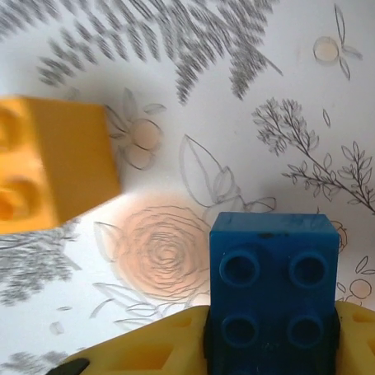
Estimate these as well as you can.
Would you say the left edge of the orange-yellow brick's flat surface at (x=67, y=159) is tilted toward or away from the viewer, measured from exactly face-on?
Toward the viewer.
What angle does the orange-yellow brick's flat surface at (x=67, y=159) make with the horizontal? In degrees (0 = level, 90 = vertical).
90°.
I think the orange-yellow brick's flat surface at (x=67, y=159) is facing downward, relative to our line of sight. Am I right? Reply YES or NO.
NO
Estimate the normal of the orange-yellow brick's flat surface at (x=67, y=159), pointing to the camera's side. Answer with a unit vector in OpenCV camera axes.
x=0.97, y=-0.10, z=-0.24
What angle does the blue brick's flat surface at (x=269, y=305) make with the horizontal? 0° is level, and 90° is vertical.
6°.
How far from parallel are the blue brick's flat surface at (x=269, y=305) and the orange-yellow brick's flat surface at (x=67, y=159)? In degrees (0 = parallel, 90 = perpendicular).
89°.
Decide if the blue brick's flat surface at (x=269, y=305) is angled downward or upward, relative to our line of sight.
Downward.
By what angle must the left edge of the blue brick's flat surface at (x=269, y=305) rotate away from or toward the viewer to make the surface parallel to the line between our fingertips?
Turn it toward the viewer by 1°.
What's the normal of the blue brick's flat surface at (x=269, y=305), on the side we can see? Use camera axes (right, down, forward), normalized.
x=-0.25, y=0.10, z=-0.96
